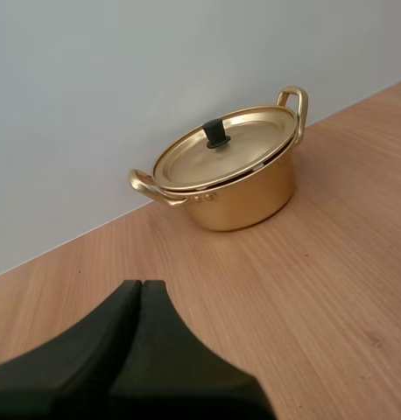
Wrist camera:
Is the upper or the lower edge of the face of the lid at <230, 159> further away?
Upper.
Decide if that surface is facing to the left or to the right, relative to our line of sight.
Left.
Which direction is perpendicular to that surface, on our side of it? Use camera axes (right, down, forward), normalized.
x=-0.39, y=-0.78, z=-0.49
